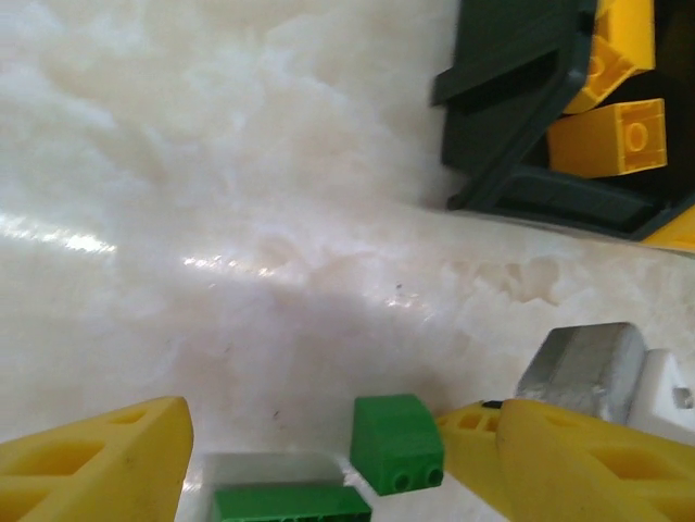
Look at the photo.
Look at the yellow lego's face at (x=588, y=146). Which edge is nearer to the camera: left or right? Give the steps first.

Normal (right, down, forward): (-0.89, 0.20, -0.41)
Result: The right edge.

